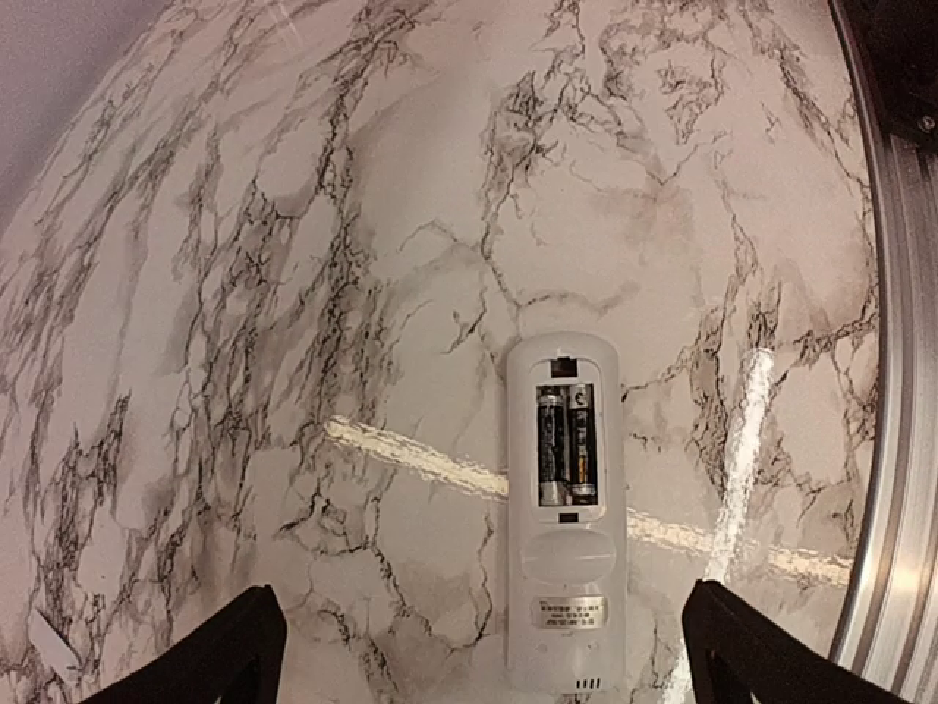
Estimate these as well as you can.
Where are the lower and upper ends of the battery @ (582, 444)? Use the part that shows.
(584, 504) and (580, 384)

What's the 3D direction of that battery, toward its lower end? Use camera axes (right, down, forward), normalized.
[-0.02, 0.95, -0.32]

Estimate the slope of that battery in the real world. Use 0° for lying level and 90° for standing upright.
0 deg

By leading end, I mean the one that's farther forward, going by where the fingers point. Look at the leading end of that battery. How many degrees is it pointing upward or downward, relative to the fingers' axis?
49 deg up

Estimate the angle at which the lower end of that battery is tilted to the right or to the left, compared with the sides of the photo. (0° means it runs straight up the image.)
2 deg right

